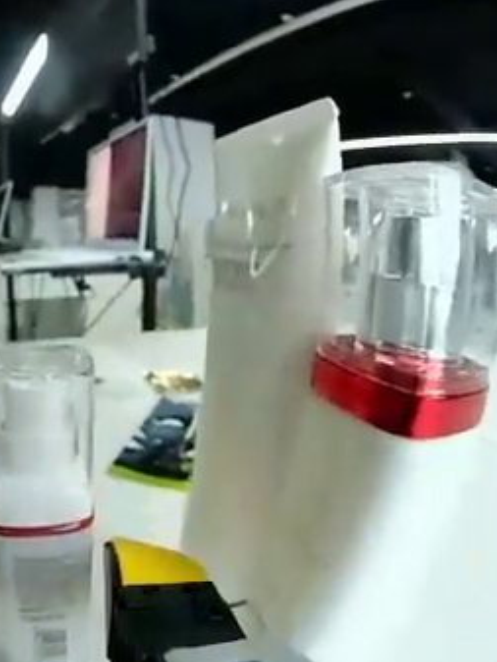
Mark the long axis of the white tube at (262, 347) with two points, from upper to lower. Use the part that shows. (264, 94) and (205, 594)
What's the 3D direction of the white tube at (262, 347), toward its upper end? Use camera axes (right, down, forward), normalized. x=0.11, y=-0.99, z=-0.10
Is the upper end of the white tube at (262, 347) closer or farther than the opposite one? closer
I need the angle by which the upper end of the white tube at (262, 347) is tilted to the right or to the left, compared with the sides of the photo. 7 deg to the right
